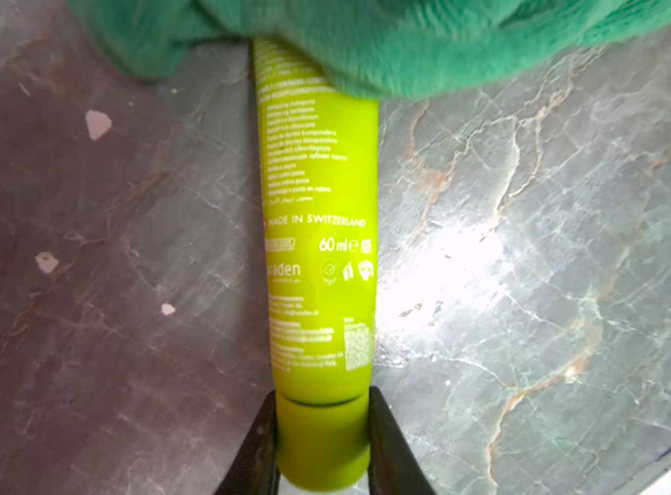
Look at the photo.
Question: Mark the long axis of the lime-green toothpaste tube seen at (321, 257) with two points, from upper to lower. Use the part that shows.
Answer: (313, 36) and (329, 490)

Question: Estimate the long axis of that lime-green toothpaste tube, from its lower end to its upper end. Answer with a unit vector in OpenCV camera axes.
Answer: [-0.04, -1.00, 0.01]

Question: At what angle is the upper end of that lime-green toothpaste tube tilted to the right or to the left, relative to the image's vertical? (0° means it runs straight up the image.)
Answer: Left by 2°.

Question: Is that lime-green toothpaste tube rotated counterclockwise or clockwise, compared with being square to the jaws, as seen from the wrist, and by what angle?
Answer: CCW by 2°.

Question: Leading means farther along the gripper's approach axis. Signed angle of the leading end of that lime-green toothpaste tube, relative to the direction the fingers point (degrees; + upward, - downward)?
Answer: 62

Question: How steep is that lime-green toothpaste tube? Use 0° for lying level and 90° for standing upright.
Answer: 7°.

